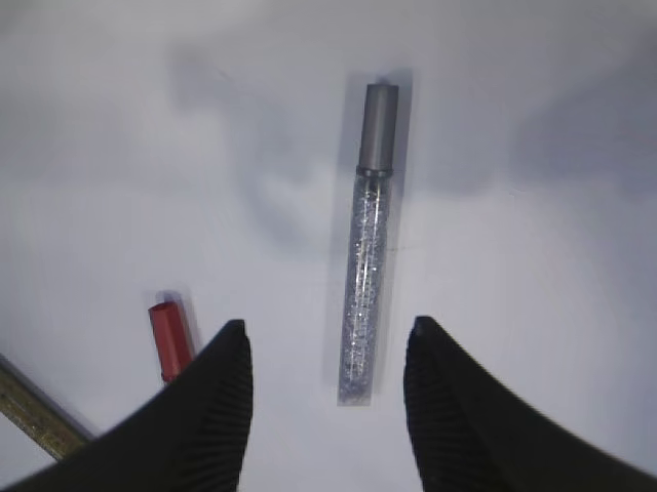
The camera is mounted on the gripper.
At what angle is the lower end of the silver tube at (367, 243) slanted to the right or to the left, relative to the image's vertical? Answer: 5° left
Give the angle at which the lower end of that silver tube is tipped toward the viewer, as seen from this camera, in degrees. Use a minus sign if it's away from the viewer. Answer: -24
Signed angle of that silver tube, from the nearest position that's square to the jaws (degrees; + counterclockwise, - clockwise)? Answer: -3
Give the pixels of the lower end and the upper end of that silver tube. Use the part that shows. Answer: (354, 406) and (380, 84)
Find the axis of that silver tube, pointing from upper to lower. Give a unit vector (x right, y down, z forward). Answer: x=-0.05, y=0.93, z=0.38
